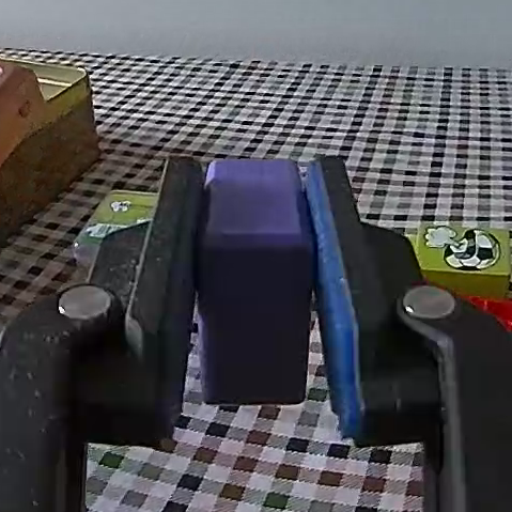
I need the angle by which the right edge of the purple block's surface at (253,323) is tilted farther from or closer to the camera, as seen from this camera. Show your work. Normal (right, down, forward): (0.03, 0.58, -0.81)
Result: 2 deg farther from the camera.
